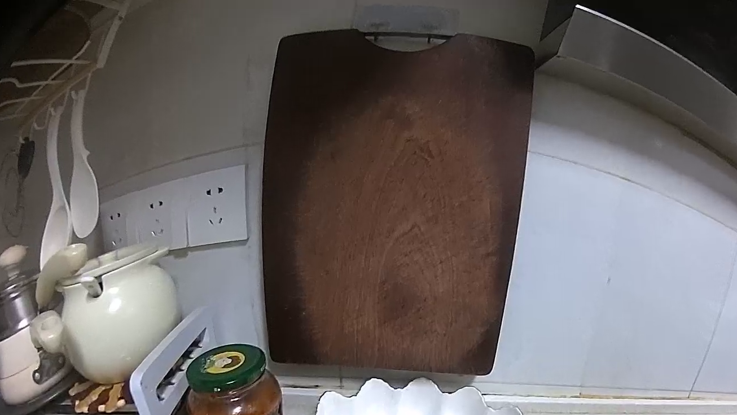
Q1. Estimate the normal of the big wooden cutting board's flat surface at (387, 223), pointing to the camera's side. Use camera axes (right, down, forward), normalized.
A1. x=-0.12, y=0.03, z=-0.99

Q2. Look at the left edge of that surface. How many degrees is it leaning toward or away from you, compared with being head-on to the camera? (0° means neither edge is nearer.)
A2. Away by 4°

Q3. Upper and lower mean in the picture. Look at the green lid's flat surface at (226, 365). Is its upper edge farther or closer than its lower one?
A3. Farther

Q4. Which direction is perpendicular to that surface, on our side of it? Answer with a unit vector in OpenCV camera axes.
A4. x=0.04, y=-1.00, z=-0.06

